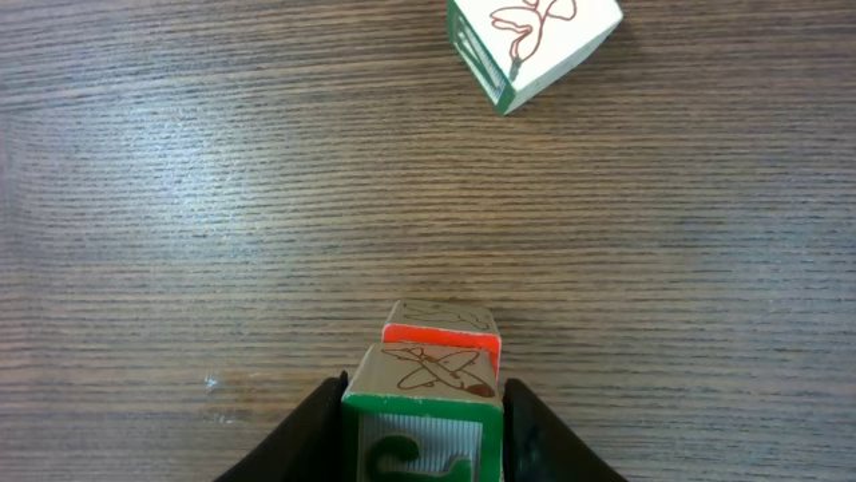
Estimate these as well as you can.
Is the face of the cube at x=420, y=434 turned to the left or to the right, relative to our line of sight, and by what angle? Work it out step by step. Normal (right, down, forward): [0.01, 0.12, -0.99]
Result: 1° left
